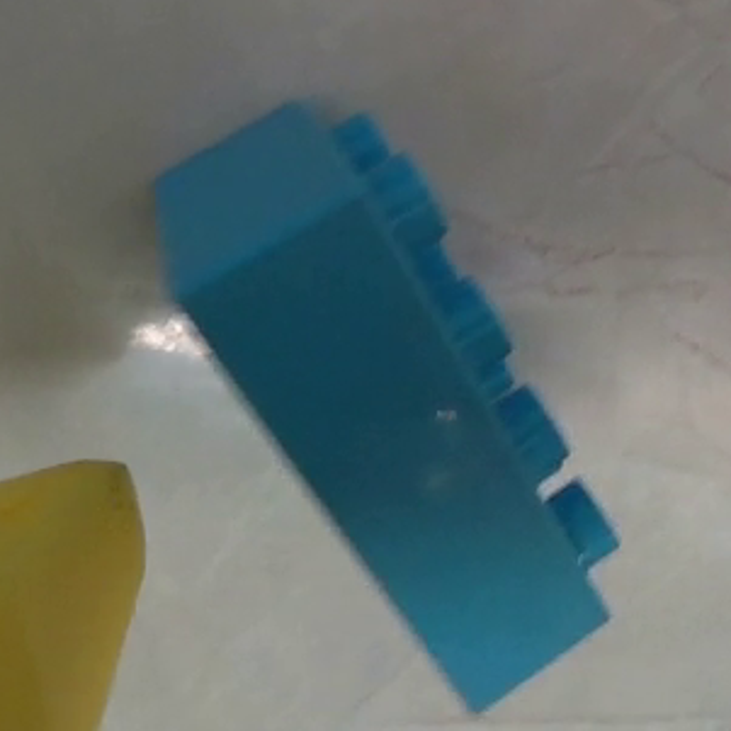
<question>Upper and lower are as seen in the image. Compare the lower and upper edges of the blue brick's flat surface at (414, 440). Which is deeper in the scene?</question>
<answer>Lower</answer>
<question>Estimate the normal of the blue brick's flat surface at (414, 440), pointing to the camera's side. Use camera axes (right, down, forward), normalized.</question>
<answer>x=0.24, y=0.48, z=-0.85</answer>
